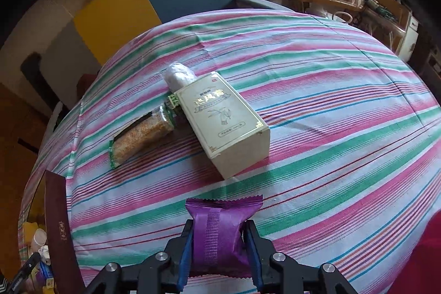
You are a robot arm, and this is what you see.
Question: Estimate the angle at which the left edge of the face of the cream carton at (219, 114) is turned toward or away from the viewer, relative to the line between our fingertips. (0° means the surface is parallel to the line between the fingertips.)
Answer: Away by 16 deg

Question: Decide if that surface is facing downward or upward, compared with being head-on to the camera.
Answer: Up

